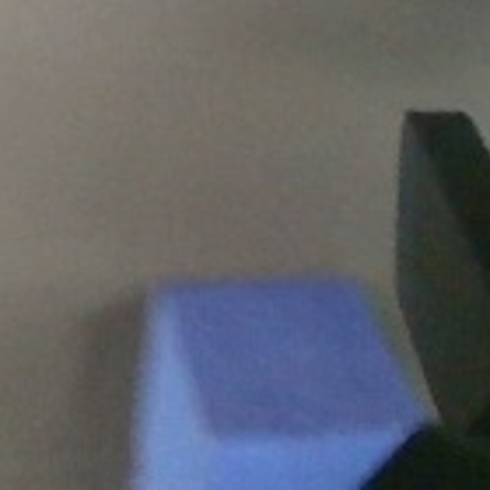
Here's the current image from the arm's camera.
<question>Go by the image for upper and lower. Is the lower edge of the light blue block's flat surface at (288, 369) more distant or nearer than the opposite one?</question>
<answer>Nearer.</answer>
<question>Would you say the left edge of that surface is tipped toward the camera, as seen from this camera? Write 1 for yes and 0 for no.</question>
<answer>1</answer>
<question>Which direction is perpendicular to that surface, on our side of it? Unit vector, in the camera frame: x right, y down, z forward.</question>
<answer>(0.07, -0.84, -0.54)</answer>
